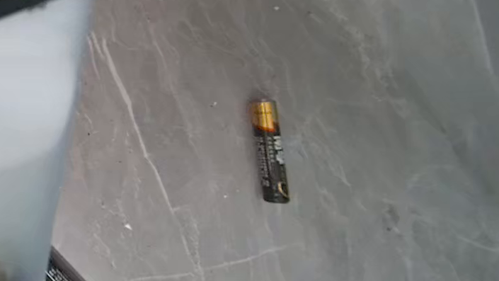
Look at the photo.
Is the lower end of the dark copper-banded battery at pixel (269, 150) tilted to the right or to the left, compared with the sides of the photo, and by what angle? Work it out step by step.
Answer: Ends: lower (276, 202); upper (262, 100)
Result: 8 degrees to the right
